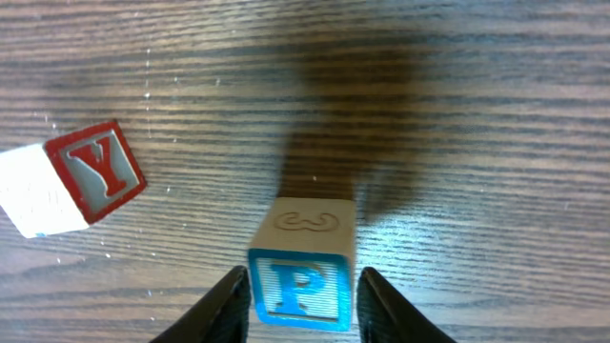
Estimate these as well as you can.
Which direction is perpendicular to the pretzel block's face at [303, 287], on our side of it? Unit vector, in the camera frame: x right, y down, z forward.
[-0.17, 0.34, -0.93]
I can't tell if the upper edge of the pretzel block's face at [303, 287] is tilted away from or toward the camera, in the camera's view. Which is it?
toward
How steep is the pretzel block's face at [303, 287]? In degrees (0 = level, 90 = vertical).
4 degrees
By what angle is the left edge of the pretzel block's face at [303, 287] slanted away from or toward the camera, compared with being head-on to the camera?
13 degrees away
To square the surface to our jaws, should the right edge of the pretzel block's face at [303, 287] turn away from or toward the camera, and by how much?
turn it 10 degrees away from the camera
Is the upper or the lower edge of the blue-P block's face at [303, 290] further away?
lower
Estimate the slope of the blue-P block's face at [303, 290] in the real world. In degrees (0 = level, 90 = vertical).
4 degrees
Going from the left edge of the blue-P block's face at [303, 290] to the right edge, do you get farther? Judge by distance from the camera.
no
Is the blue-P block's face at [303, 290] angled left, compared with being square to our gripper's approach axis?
yes
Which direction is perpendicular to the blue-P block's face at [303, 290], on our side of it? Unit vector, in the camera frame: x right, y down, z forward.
[-0.17, 0.34, -0.92]
